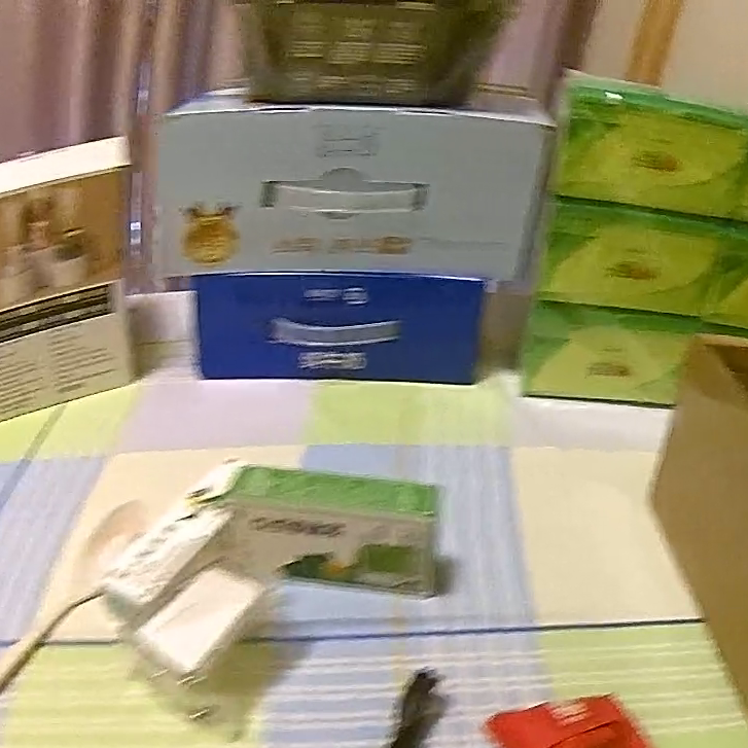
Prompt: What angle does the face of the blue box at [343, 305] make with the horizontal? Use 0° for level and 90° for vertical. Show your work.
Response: Normal (right, down, forward): x=-0.06, y=0.43, z=-0.90
Up: x=0.03, y=-0.88, z=-0.48
Result: 87 deg

